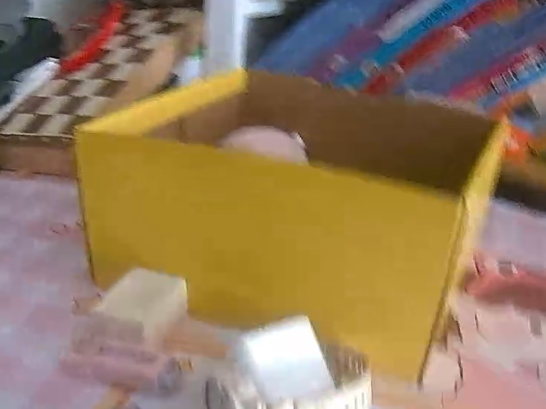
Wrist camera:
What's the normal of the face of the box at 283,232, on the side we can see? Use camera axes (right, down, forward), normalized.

(-0.44, 0.37, -0.82)

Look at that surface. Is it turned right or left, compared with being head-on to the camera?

Left.

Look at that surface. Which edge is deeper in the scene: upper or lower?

Lower.

